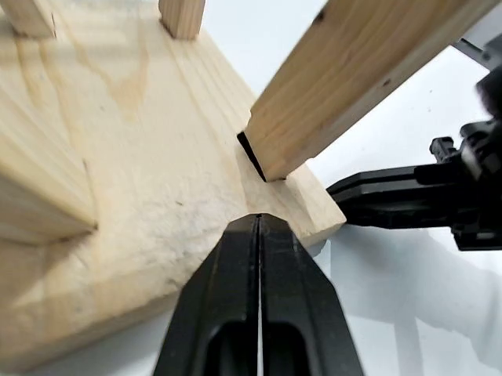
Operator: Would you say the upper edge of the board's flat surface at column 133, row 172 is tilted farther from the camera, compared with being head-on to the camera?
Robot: yep
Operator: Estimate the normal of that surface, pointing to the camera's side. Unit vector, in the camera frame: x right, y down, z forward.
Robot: x=0.25, y=-0.60, z=-0.76
